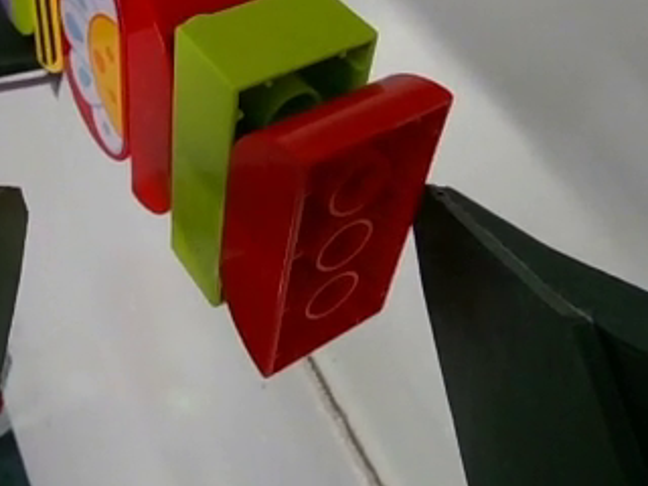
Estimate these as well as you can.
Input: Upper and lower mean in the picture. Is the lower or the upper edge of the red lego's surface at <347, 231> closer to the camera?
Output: upper
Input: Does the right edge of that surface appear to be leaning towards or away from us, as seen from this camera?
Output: away
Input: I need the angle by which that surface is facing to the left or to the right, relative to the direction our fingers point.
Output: 31° right
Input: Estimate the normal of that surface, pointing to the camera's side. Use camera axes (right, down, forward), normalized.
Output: [0.59, 0.65, -0.48]
